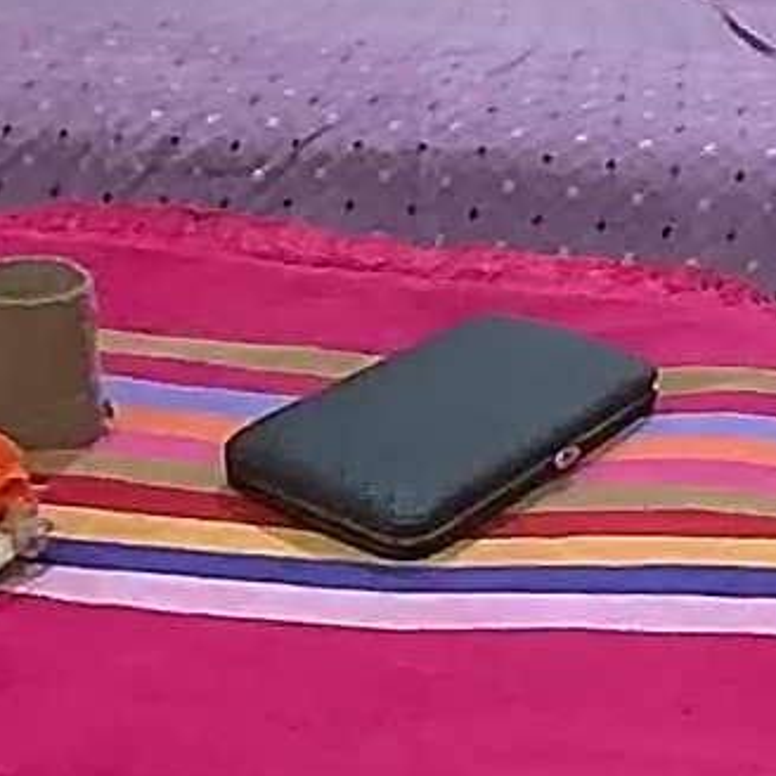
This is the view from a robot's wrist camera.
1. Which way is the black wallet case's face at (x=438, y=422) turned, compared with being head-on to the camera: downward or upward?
up
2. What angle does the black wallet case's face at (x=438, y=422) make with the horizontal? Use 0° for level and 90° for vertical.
3°
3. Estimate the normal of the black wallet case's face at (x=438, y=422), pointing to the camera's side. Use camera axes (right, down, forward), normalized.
x=0.05, y=-0.89, z=-0.45
